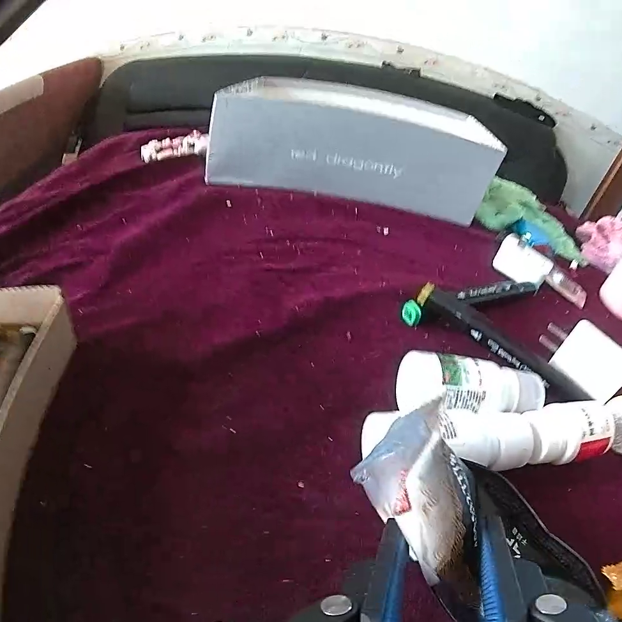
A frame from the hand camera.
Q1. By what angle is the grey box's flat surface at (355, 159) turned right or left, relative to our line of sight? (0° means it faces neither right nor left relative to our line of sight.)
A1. 3° left.

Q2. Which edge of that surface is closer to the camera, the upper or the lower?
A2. The upper edge.

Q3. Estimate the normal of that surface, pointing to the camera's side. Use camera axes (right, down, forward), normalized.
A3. [-0.09, 0.63, -0.77]

